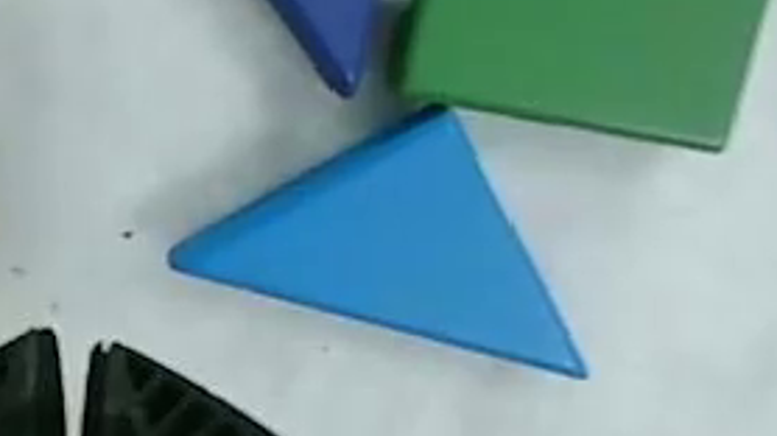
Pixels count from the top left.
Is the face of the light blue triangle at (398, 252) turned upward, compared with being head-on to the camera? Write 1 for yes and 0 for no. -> 0
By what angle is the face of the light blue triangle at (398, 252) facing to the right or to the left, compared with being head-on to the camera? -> 11° to the right
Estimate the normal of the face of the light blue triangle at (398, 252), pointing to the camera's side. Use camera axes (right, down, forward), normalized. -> x=0.19, y=0.18, z=-0.97
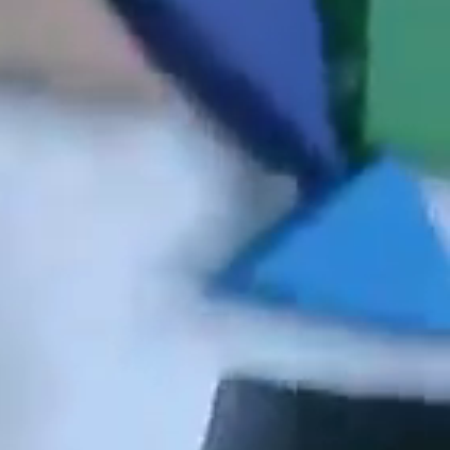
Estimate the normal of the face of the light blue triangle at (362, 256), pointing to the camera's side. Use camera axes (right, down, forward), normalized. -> x=0.67, y=-0.25, z=-0.70
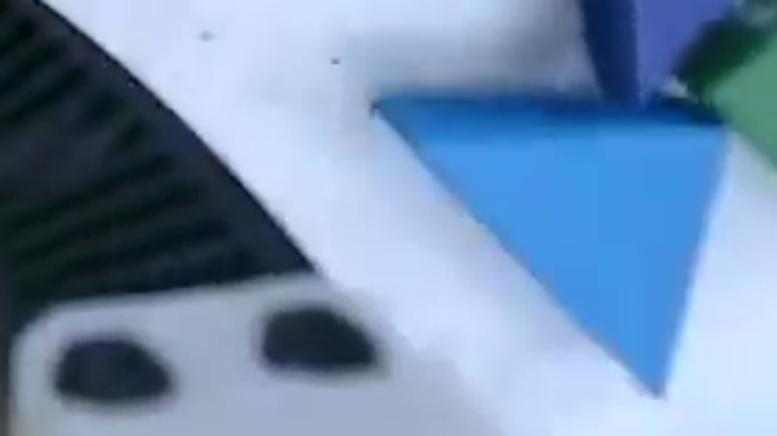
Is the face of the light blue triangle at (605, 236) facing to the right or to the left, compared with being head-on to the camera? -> To the right
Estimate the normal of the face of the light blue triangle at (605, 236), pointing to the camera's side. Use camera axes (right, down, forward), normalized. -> x=0.41, y=0.49, z=-0.77
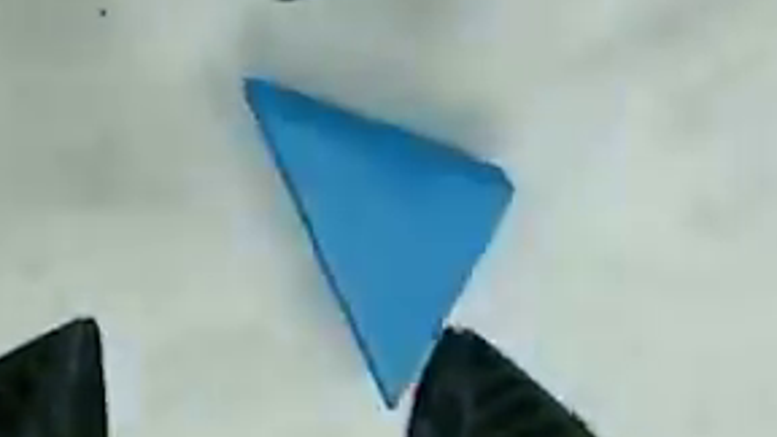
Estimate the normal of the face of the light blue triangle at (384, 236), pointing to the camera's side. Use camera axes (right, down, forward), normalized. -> x=0.22, y=0.39, z=-0.89
